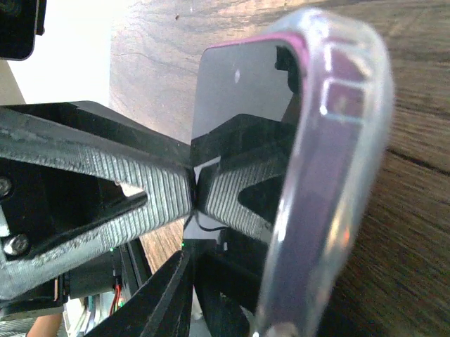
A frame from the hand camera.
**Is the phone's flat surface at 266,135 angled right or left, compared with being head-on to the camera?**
left

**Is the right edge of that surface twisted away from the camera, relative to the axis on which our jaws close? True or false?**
false

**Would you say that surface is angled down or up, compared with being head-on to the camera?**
up

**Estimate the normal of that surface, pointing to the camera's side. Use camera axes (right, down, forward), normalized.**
(-0.79, -0.11, -0.60)

